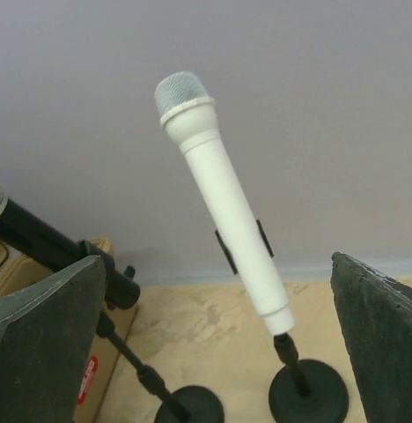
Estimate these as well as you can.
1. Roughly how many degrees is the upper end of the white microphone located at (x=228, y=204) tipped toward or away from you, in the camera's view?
toward by 3°
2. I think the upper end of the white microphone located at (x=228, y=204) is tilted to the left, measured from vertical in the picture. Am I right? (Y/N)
Y
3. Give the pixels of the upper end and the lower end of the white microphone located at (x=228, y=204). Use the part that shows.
(x=172, y=74) and (x=283, y=333)
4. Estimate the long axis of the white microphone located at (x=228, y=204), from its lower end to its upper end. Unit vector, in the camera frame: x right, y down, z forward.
x=-0.40, y=-0.92, z=-0.04
